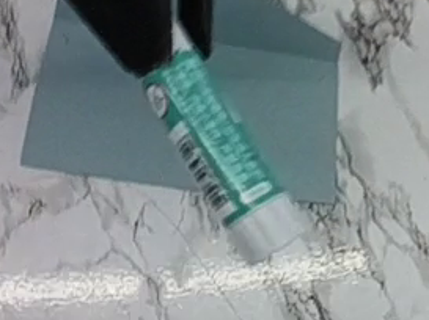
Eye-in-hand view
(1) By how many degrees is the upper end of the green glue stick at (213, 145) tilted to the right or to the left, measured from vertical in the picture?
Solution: Left by 31°.
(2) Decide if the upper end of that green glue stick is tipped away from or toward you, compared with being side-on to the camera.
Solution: Away.
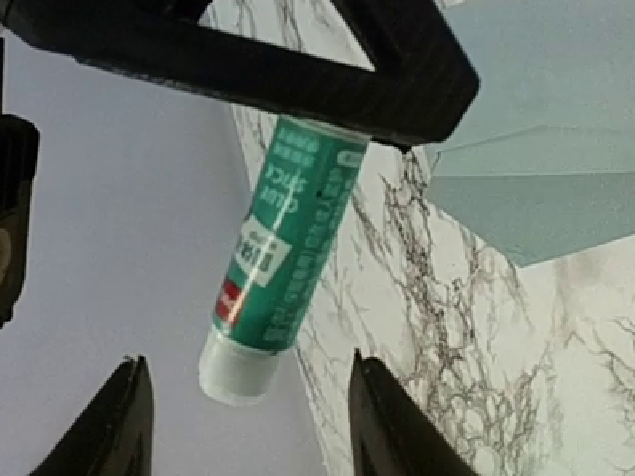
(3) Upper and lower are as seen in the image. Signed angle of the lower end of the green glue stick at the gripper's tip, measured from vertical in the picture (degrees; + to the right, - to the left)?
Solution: -18
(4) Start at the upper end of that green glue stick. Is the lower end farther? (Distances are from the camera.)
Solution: Yep.
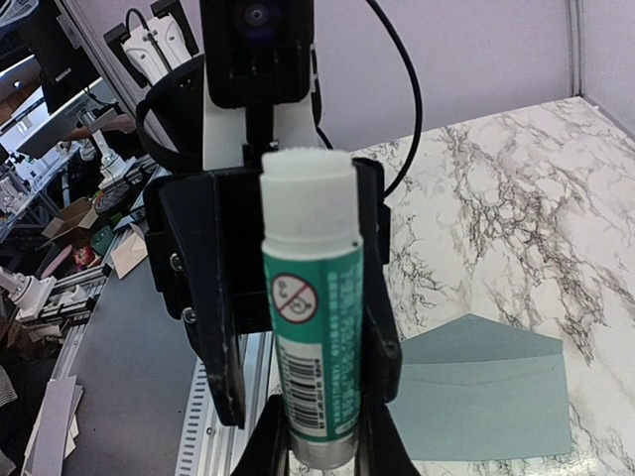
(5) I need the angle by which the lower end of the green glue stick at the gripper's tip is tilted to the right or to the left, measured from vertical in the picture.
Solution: Right by 3°.
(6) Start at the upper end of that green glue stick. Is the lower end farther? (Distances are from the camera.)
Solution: Yep.
